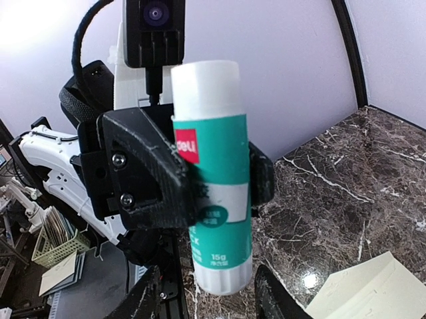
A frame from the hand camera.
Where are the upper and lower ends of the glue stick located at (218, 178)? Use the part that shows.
(205, 61) and (229, 294)
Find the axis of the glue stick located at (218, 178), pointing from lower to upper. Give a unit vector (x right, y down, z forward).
(-0.10, -0.97, -0.21)
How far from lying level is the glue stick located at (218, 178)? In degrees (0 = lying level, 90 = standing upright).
62°
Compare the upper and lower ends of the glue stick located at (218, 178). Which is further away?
lower
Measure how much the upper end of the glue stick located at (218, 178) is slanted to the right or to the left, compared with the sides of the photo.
left by 6°
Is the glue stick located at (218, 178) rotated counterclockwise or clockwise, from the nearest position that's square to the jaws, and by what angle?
CCW by 6°
